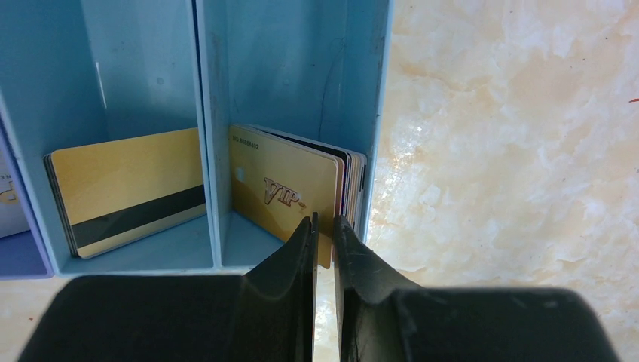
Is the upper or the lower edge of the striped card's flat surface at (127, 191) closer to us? The upper edge
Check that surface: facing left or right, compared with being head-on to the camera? Right
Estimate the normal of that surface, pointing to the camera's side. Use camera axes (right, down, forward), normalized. x=0.76, y=0.28, z=-0.59
